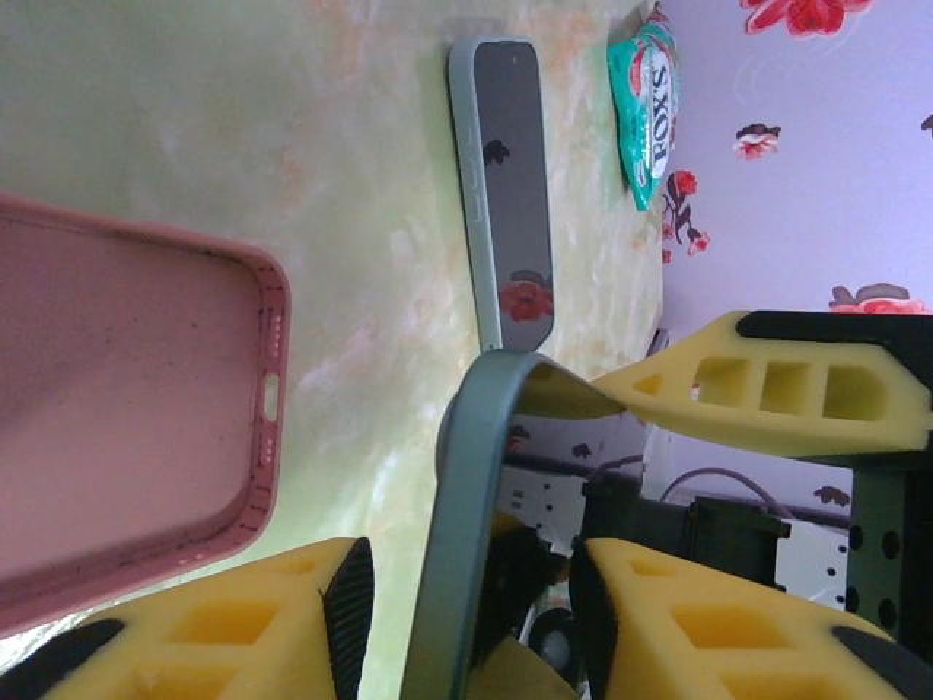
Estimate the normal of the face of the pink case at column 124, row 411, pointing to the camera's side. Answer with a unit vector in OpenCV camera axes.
[0.88, 0.06, -0.48]
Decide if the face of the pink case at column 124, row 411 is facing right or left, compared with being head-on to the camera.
right
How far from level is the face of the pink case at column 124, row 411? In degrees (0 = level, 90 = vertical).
1°
